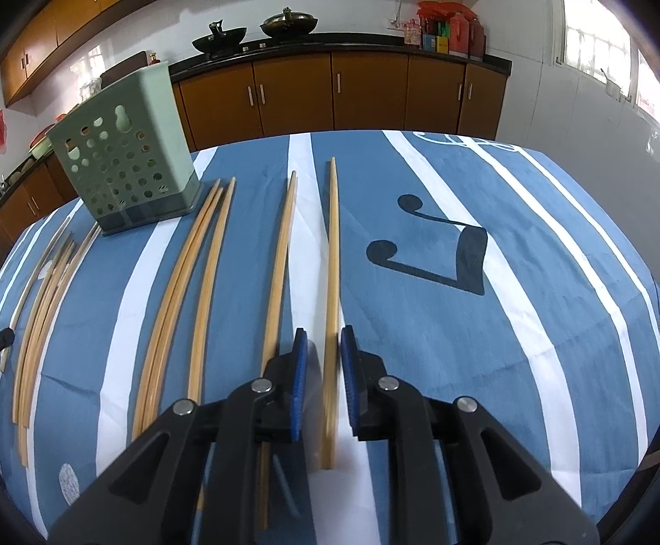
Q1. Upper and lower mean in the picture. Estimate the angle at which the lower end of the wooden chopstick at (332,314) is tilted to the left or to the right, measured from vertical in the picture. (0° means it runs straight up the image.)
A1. 1 degree to the left.

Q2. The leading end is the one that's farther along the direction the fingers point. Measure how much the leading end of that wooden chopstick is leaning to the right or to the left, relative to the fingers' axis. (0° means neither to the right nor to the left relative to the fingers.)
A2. 3 degrees to the right.

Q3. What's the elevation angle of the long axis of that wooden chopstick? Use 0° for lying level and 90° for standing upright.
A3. 0 degrees.

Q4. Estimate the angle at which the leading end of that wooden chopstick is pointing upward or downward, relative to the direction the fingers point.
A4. 36 degrees upward.

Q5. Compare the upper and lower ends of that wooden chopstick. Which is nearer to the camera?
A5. The lower end.

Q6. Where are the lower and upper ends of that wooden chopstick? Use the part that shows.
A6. (327,469) and (334,157)

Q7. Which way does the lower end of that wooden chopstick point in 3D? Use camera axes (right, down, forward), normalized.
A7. [-0.02, 0.77, -0.64]

